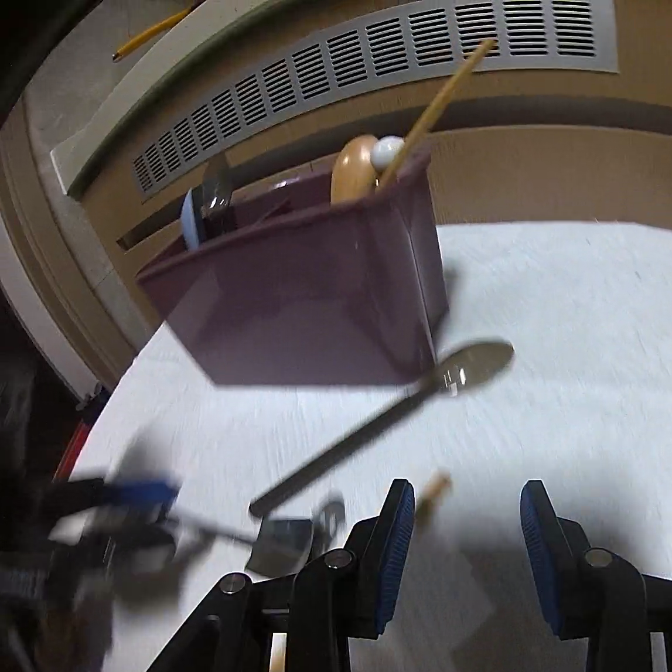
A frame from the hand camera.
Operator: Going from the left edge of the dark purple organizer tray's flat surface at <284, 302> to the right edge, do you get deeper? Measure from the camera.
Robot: nope
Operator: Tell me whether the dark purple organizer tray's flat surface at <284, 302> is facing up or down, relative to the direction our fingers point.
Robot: down
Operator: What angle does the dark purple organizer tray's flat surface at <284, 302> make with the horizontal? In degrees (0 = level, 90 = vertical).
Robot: 89 deg
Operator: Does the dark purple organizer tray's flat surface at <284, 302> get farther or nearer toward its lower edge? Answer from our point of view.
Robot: farther
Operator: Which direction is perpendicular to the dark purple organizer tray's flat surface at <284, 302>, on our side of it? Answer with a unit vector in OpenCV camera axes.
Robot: x=-0.38, y=0.65, z=-0.66
